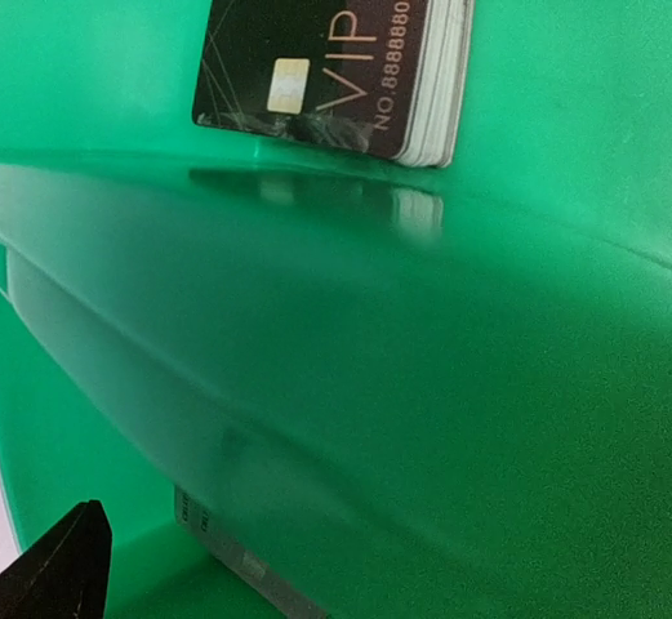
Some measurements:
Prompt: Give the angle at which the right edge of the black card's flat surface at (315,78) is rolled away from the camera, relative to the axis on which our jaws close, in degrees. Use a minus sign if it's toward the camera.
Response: -45

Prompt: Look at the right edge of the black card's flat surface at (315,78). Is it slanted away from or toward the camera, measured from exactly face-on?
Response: Toward the camera.

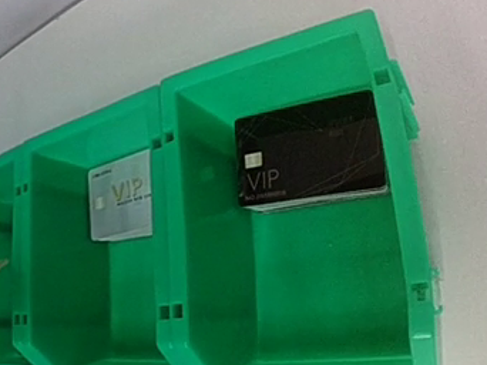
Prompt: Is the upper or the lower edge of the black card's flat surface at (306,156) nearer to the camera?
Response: The lower edge.

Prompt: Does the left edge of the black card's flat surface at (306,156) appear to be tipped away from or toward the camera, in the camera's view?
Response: Away from the camera.

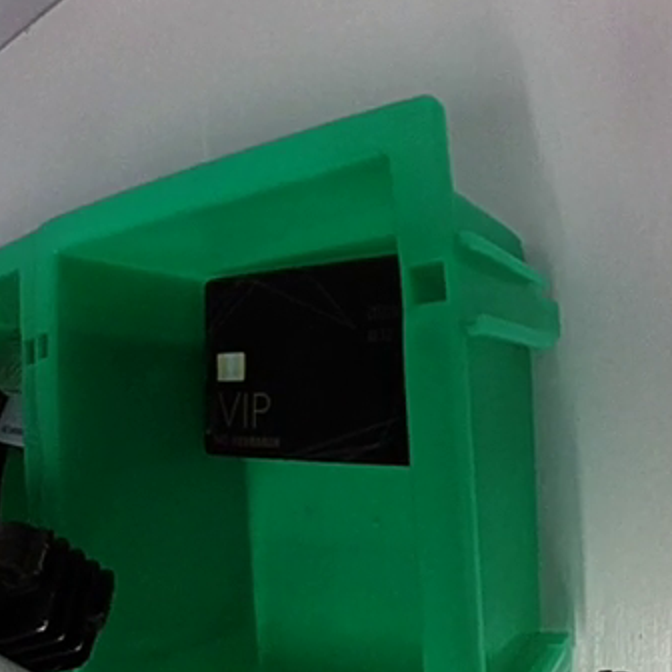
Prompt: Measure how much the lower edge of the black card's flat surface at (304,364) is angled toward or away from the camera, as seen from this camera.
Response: Toward the camera by 2 degrees.

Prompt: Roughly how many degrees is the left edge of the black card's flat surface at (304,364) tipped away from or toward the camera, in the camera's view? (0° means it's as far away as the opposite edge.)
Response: Away from the camera by 35 degrees.

